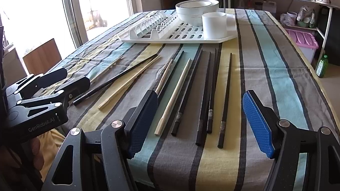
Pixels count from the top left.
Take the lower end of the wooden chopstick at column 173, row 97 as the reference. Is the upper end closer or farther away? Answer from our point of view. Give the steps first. Ends: upper column 190, row 59; lower column 156, row 135
Axis, lower to upper (right, down, forward): (0.33, -0.69, 0.64)
Result: farther away
